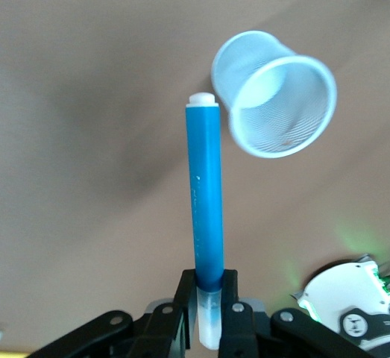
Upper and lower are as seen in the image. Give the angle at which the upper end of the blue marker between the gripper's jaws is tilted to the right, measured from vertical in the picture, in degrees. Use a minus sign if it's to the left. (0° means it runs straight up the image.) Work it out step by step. Ends: upper (202, 92); lower (210, 349)
Result: -2
